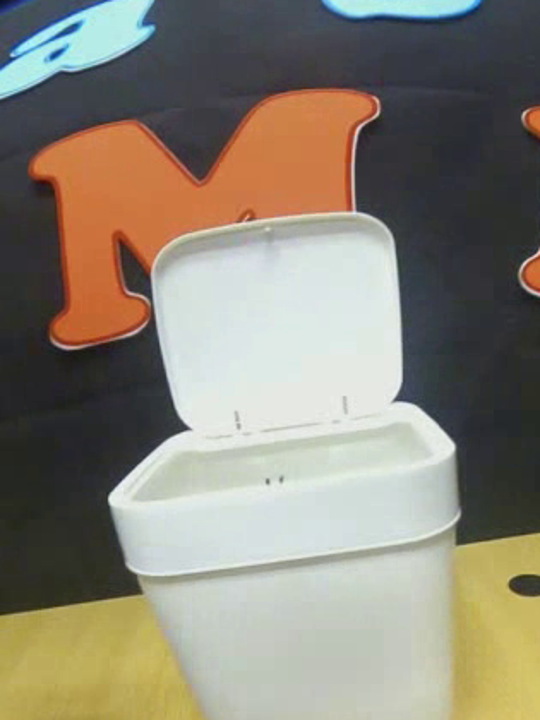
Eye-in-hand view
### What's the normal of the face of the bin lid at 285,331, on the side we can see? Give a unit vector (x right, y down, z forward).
x=-0.05, y=0.12, z=-0.99

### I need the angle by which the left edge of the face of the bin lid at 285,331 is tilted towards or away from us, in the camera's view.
2 degrees away

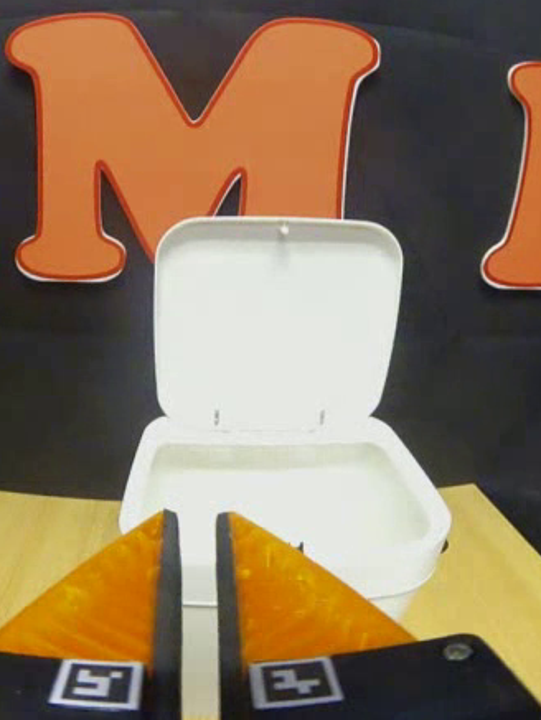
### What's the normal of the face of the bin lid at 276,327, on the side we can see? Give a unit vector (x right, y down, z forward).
x=0.10, y=0.40, z=-0.91

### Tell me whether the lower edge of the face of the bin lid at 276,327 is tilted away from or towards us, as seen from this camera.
Away

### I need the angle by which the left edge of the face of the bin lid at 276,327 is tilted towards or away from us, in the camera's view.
7 degrees towards

